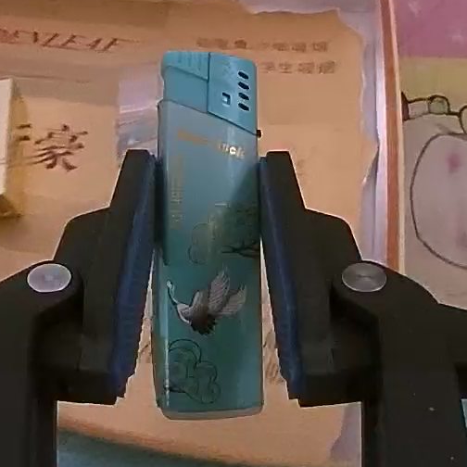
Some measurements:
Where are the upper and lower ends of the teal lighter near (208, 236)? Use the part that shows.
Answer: (211, 51) and (206, 419)
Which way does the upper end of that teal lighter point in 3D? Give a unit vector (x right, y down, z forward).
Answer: x=0.00, y=-1.00, z=0.07
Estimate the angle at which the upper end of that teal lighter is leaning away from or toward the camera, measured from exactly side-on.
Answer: 4° away
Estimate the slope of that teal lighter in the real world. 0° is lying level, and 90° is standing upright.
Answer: 24°
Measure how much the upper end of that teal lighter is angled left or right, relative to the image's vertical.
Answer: 1° right
